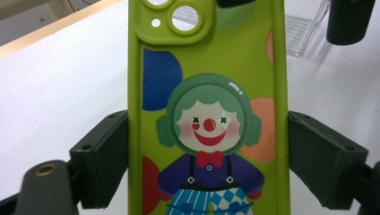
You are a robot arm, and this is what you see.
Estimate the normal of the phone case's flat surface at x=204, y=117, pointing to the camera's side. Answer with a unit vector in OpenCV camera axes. [0.00, -0.04, -1.00]
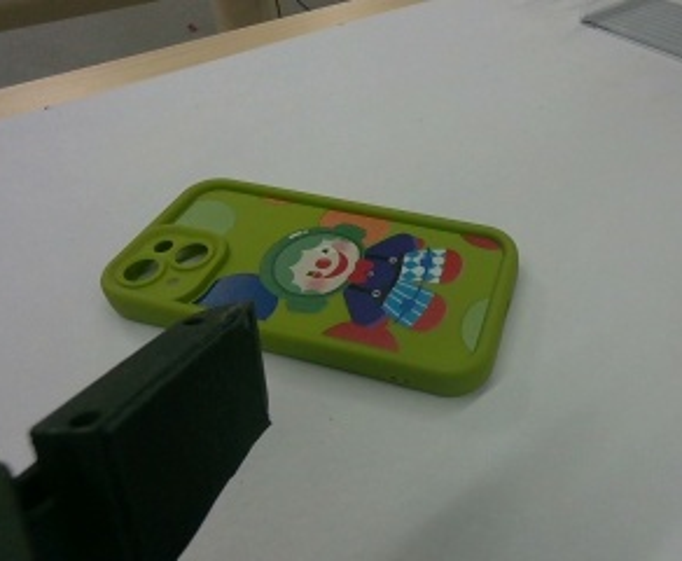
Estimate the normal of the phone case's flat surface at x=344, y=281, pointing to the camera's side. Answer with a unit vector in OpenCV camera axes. [-0.15, -0.68, -0.71]
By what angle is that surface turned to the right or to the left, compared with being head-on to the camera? 12 deg to the left
